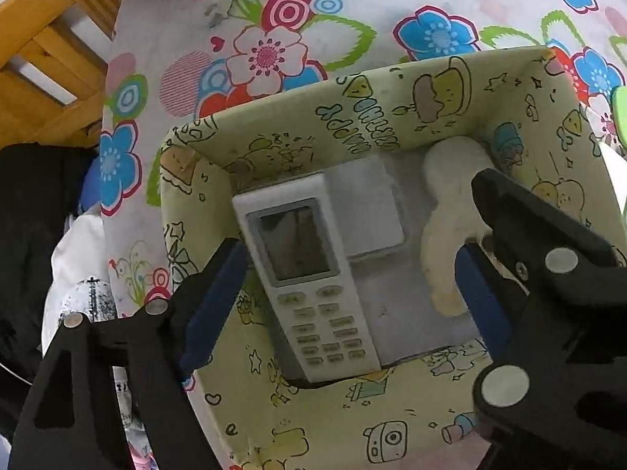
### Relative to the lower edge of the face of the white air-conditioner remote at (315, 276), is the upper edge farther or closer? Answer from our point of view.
Closer

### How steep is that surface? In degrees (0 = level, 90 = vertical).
25°

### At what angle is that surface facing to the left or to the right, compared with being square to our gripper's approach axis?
1° to the right

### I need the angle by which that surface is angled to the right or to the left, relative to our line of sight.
4° to the left

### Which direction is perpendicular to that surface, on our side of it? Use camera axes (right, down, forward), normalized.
[-0.07, 0.35, -0.94]

